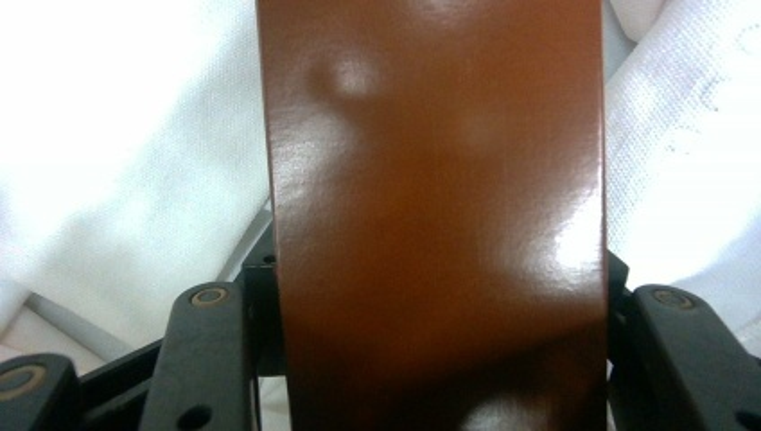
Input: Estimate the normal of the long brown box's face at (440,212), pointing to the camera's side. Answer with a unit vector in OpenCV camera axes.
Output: [0.00, 0.07, -1.00]
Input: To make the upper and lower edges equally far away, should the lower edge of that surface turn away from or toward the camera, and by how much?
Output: Turn it toward the camera by 4 deg.
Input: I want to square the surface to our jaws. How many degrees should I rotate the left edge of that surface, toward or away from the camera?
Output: 0 deg.
